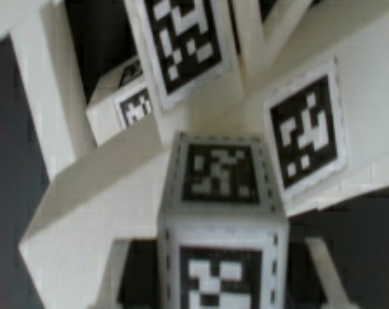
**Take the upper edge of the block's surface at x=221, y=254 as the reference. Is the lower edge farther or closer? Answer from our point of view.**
Farther.

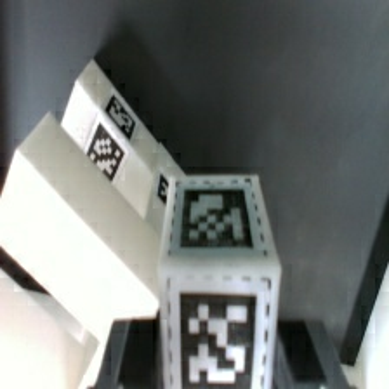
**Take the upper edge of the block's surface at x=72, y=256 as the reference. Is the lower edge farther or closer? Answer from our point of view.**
Farther.

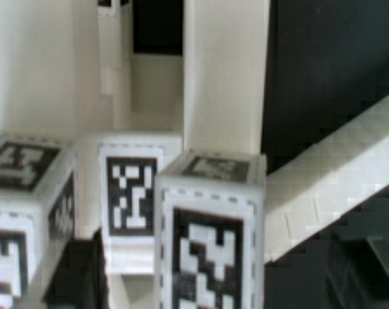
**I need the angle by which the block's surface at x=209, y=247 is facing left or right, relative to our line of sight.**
Left by 12°.

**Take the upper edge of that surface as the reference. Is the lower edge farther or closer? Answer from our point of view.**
Farther.

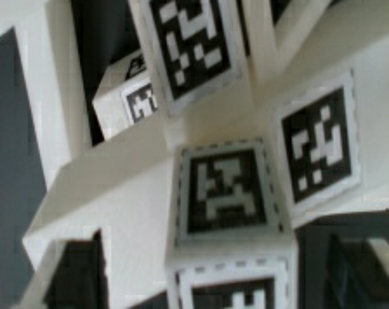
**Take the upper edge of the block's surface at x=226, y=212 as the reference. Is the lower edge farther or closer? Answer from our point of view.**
Closer.

